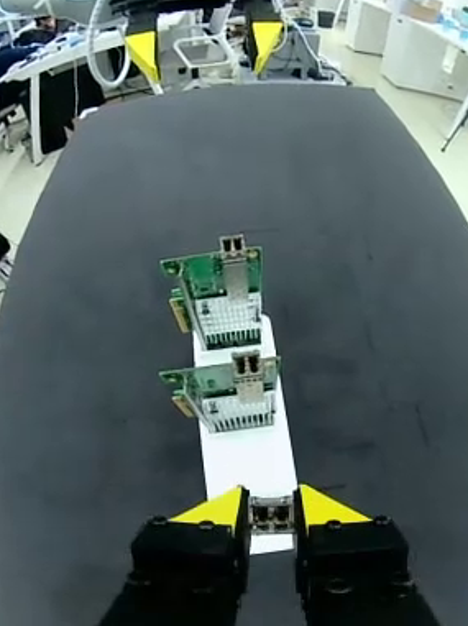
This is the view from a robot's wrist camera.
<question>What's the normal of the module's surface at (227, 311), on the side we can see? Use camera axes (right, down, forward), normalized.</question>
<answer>[0.11, 0.83, -0.54]</answer>
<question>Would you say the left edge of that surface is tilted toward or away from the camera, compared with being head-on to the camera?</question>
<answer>toward</answer>
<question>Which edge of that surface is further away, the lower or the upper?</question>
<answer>lower</answer>
